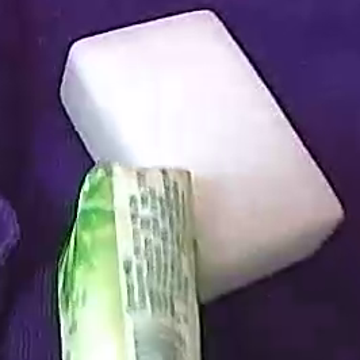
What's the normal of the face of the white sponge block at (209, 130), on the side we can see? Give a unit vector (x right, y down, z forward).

[0.22, -0.48, -0.85]

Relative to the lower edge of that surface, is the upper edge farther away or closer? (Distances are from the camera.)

Farther away.

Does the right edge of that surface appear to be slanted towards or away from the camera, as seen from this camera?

Away from the camera.

